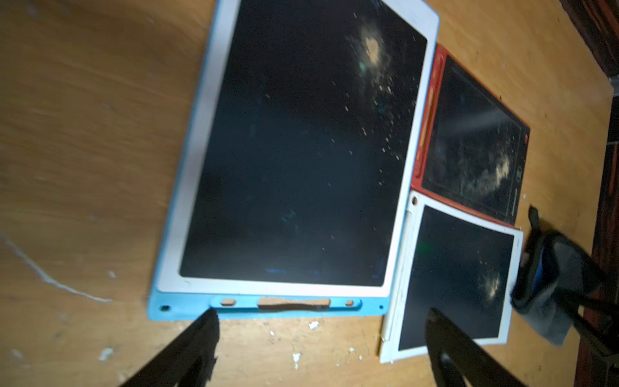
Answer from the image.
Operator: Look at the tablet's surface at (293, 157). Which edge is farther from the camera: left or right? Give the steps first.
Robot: Normal (right, down, forward): [0.42, 0.05, -0.90]
Result: Right
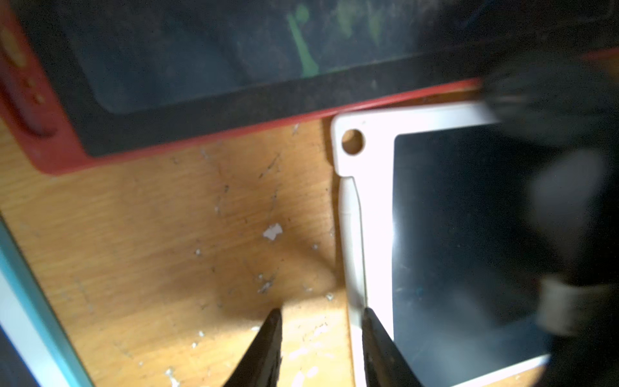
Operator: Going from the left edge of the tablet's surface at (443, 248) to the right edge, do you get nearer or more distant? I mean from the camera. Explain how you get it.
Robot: Normal (right, down, forward): [0.14, 0.32, -0.94]
Result: More distant
